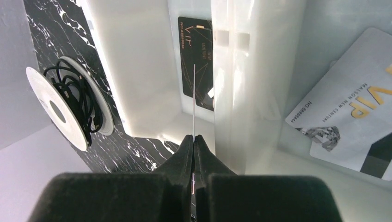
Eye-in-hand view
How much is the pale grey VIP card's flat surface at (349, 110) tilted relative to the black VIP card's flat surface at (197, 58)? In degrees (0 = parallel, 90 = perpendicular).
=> 1°
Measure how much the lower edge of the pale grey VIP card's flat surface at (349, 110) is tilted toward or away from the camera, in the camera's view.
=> 29° away
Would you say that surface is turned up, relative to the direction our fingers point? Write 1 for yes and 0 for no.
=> 1
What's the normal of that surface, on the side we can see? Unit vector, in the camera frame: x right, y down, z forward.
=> [-0.58, 0.48, -0.65]
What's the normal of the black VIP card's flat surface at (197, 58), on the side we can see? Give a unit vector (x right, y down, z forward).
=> [-0.60, 0.48, -0.64]
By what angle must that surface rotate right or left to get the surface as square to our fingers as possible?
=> turn it 38° right
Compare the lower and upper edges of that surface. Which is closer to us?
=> upper
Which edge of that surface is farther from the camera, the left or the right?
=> left
